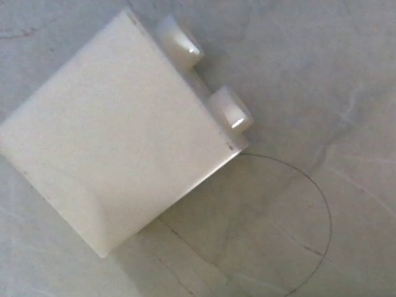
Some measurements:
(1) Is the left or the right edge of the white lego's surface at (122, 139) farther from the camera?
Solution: The left edge
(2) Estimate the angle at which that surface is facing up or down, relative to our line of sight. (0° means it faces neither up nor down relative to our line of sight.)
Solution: Down by 7°
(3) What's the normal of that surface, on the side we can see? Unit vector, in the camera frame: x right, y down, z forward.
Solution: (-0.26, 0.11, -0.96)
